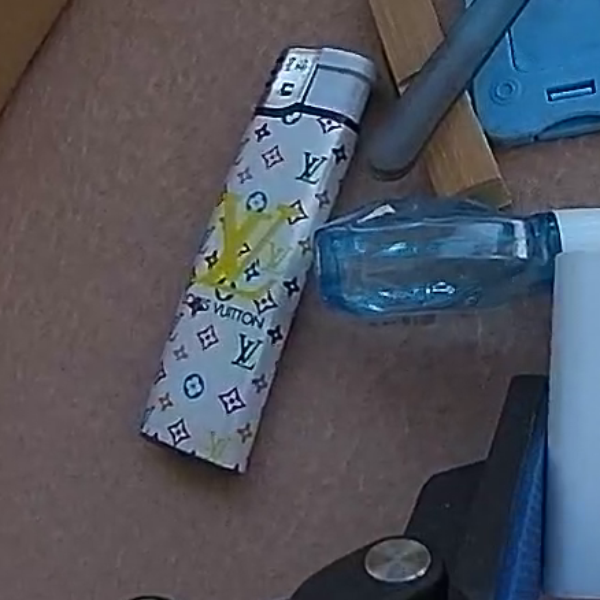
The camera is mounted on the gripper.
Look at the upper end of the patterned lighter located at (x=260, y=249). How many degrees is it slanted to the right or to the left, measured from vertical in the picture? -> 19 deg right
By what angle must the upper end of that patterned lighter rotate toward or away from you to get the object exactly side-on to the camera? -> Turn it 10 deg toward me
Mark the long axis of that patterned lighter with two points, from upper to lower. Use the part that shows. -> (x=340, y=45) and (x=194, y=457)
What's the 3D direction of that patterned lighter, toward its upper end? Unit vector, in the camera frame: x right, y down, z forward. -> (0.32, -0.94, 0.13)
